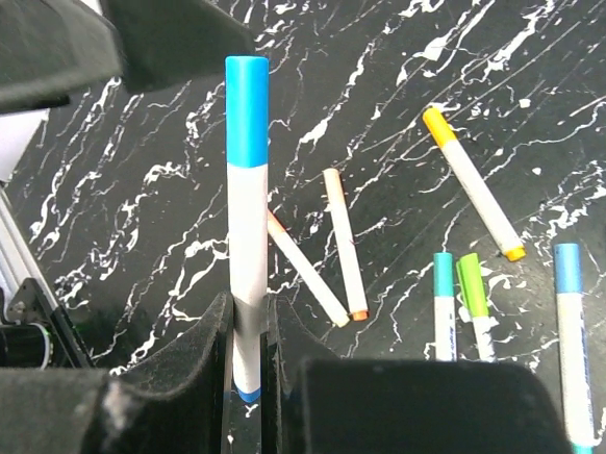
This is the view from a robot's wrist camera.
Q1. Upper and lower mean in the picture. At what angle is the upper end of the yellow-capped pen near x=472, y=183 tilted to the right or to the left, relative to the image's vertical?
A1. 31° to the left

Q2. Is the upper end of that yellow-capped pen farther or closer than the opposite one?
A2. farther

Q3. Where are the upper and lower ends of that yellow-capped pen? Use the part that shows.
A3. x=428, y=109 and x=518, y=259

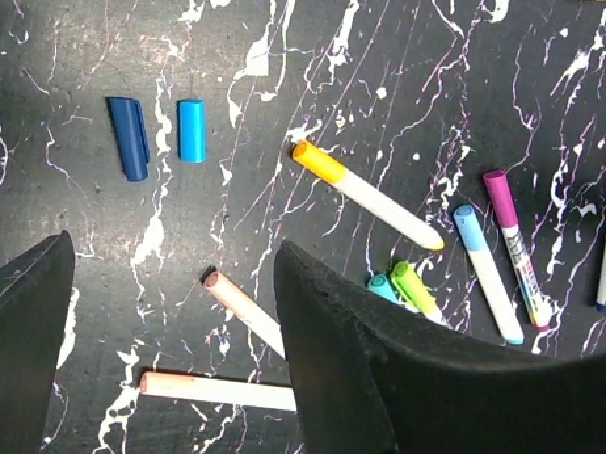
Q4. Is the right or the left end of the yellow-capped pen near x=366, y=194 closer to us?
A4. the left end

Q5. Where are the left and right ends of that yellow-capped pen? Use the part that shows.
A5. x=295, y=146 and x=442, y=247

